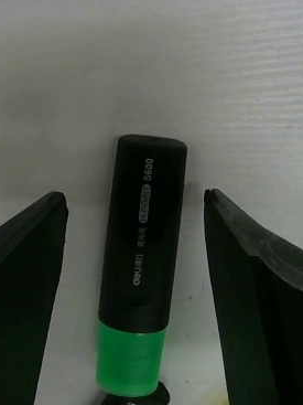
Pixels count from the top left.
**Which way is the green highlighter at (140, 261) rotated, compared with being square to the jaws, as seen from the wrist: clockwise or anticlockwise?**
Clockwise.

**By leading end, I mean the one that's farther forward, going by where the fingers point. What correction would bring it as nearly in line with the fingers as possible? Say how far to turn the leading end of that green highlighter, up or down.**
Turn it down by 55°.

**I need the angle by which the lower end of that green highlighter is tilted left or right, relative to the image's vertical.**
Left by 8°.

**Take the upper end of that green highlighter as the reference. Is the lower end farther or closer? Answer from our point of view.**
Farther.

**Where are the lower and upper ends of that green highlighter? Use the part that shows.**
(120, 404) and (158, 137)

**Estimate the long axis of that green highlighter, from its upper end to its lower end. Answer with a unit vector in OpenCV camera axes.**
[-0.13, 0.91, 0.39]

